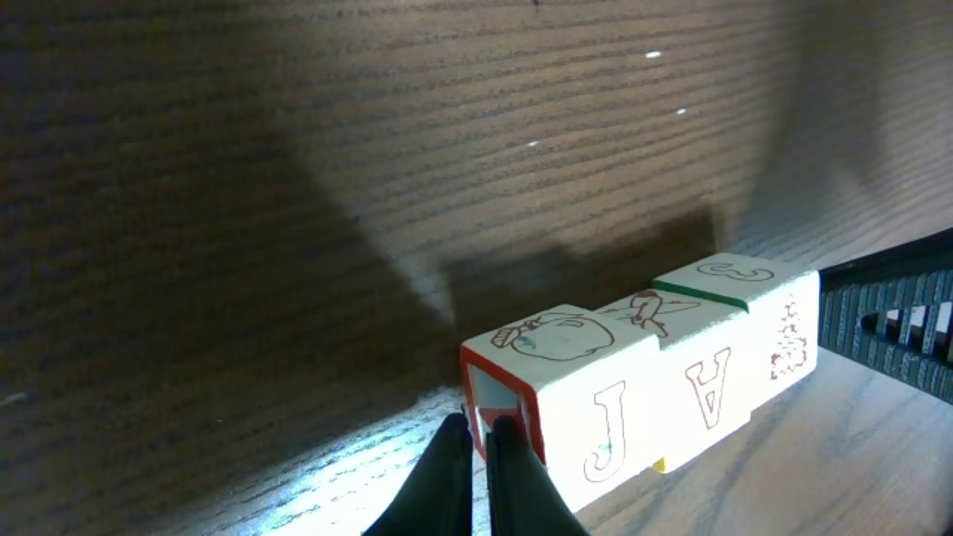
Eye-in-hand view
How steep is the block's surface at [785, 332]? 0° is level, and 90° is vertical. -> 1°.
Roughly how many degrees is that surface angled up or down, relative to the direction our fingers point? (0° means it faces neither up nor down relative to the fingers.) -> Up by 18°.
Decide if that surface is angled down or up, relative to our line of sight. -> Down.
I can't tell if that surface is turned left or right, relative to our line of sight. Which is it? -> Right.
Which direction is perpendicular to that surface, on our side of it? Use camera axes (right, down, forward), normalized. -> x=0.49, y=0.13, z=-0.86
